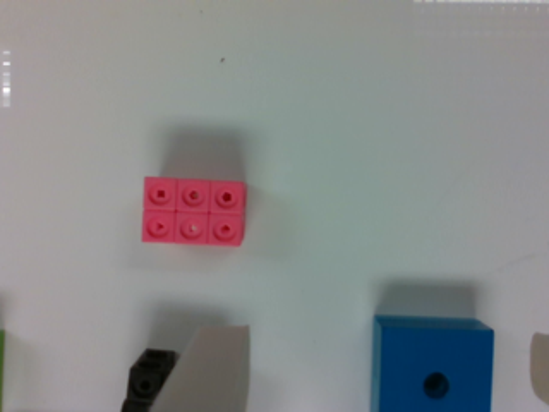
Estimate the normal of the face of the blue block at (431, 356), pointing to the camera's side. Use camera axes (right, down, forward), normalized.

x=-0.02, y=-0.03, z=-1.00

